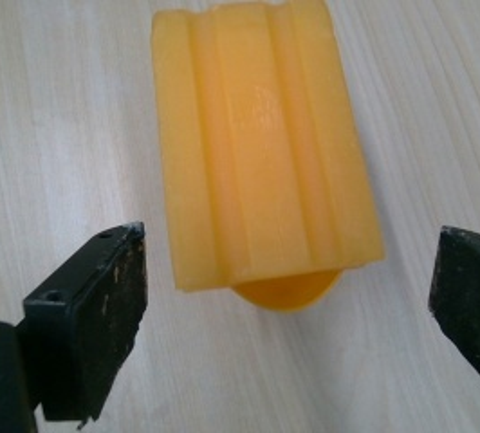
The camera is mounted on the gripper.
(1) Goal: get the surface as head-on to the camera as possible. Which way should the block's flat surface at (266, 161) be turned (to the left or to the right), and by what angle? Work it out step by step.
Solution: Normal (right, down, forward): x=0.00, y=-0.21, z=-0.98
Result: turn it 4 degrees to the left
